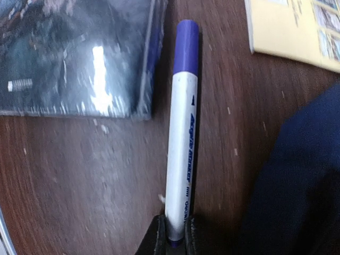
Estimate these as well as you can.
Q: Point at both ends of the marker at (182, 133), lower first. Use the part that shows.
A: (174, 246) and (188, 20)
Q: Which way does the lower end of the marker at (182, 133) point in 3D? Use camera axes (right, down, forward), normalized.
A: [-0.06, 1.00, 0.00]
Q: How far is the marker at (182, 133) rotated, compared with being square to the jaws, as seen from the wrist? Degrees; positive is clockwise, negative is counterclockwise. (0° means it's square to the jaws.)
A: 5
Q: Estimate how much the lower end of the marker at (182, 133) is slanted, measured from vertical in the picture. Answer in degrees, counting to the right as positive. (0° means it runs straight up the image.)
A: -4
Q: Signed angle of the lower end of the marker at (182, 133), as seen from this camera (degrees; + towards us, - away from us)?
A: -2
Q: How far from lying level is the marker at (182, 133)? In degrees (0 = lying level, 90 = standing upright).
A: 1 deg
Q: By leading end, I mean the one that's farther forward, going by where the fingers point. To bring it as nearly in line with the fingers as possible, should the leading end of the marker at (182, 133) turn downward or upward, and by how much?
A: turn it downward by 66 deg
